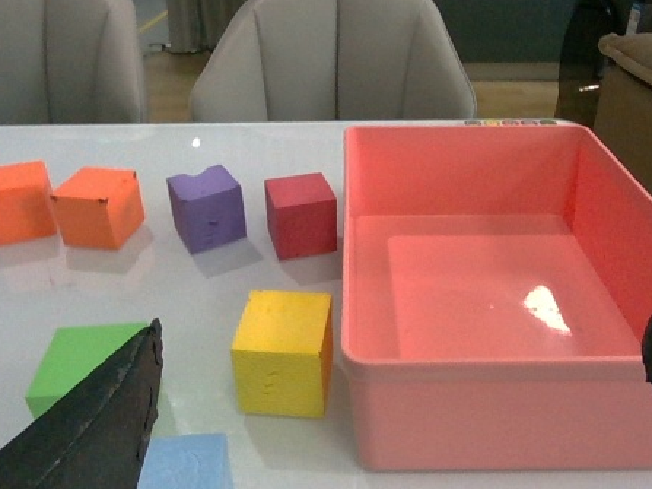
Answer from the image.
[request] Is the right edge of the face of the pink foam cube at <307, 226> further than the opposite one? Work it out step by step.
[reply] Normal (right, down, forward): (0.23, 0.55, -0.80)
Result: yes
